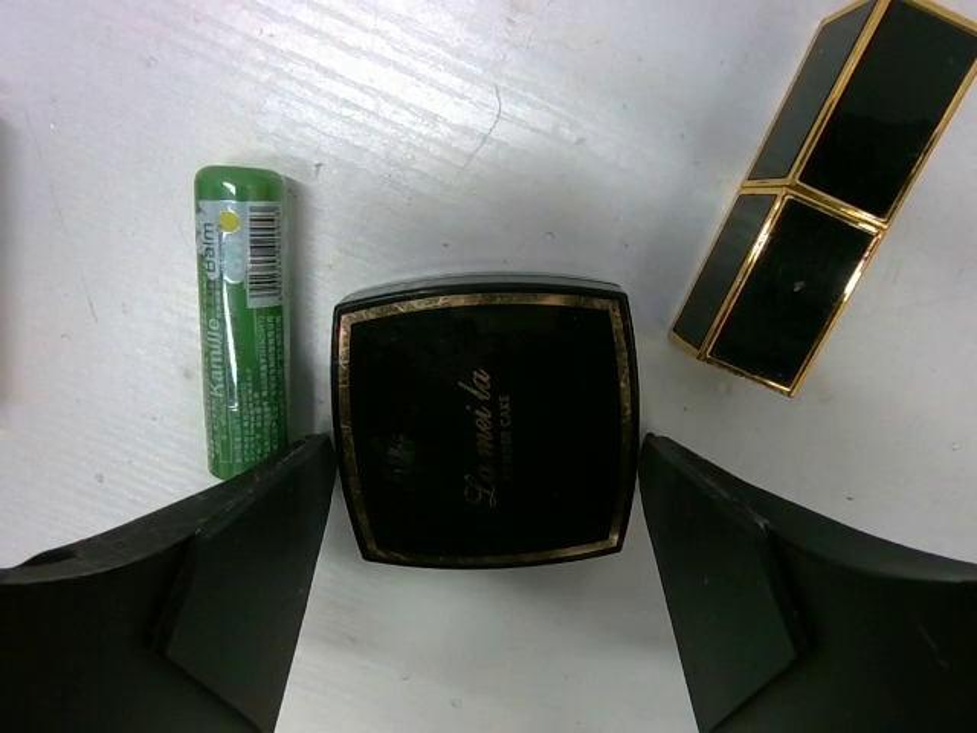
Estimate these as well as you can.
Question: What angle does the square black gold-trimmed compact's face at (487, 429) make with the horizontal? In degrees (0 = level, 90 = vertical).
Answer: 2°

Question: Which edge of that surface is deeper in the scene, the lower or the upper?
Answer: the lower edge

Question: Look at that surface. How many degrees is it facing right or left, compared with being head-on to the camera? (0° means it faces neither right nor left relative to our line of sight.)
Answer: 0°

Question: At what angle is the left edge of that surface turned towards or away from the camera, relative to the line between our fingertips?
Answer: 0°

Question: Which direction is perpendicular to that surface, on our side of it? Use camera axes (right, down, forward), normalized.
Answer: (0.00, 0.25, -0.97)

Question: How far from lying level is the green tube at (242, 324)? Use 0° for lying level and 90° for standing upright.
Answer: 0°

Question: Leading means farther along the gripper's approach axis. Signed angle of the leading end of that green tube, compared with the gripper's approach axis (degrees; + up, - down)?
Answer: 56

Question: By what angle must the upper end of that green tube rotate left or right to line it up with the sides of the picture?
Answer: turn it 2° right

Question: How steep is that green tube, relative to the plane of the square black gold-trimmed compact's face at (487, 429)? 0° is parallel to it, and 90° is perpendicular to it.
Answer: 1°

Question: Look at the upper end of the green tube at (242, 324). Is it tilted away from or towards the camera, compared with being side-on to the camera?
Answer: towards the camera

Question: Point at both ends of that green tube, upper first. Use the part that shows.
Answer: (239, 167) and (247, 477)

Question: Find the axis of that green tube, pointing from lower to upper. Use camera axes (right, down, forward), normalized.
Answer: (0.08, -0.96, -0.26)

